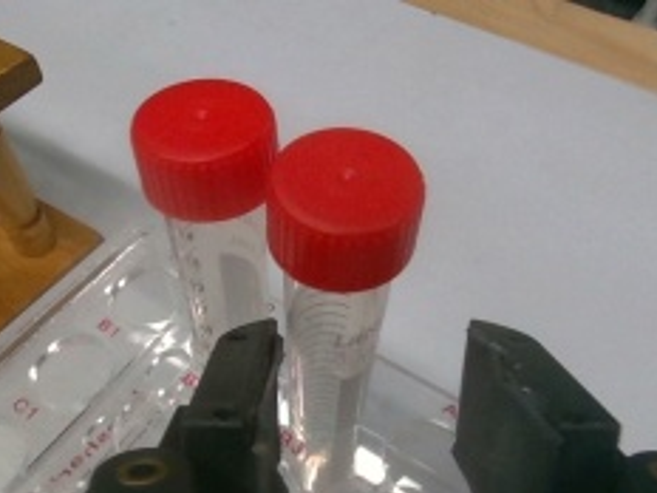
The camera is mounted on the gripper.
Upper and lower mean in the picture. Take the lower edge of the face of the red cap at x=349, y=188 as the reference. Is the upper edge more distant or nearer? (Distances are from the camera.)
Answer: More distant
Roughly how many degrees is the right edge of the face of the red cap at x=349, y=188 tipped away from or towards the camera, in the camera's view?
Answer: 3 degrees away
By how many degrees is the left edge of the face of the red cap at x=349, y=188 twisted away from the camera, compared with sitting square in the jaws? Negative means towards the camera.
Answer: 1
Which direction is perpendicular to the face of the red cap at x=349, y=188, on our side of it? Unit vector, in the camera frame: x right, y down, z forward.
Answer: [0.01, -0.63, -0.77]
